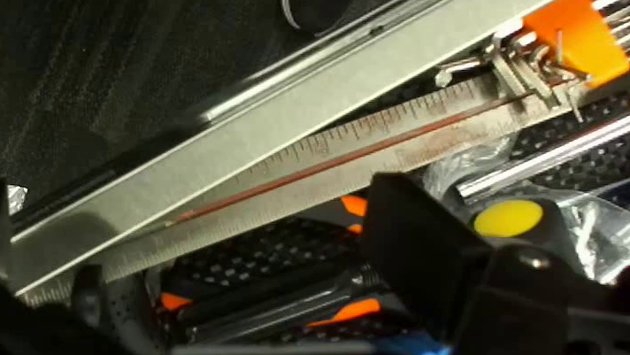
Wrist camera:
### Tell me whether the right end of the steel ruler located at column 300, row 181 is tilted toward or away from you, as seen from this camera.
away

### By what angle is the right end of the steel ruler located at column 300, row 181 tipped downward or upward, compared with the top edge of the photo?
23 degrees up

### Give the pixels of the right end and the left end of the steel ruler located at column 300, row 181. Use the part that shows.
column 550, row 73 and column 94, row 269

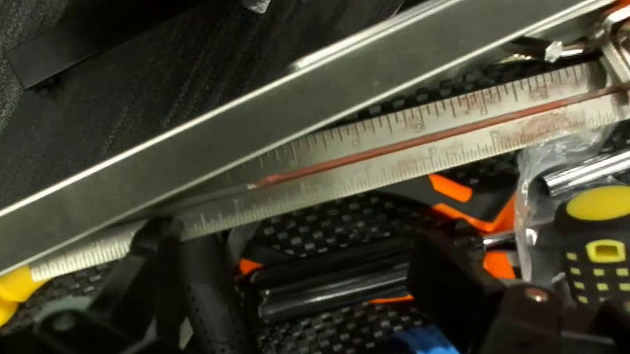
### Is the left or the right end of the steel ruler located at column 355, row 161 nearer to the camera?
left

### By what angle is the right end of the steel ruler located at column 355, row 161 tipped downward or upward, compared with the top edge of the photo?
15 degrees up

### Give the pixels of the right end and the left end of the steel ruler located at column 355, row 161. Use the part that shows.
column 624, row 87 and column 154, row 217

